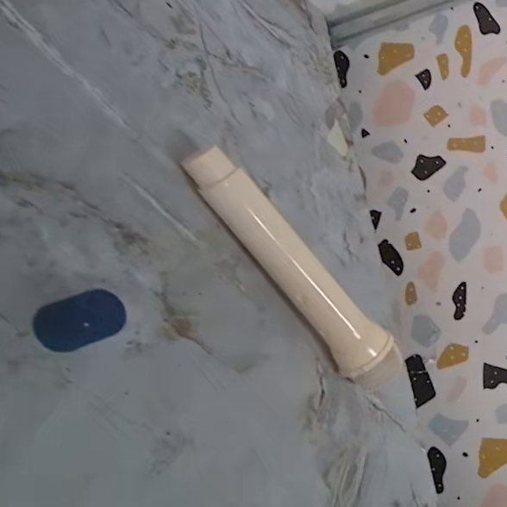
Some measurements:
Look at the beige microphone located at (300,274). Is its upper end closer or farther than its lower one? closer
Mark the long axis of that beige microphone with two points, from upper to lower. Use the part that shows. (197,152) and (391,382)
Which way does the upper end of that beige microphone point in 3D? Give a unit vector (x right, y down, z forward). [-0.59, -0.77, -0.24]
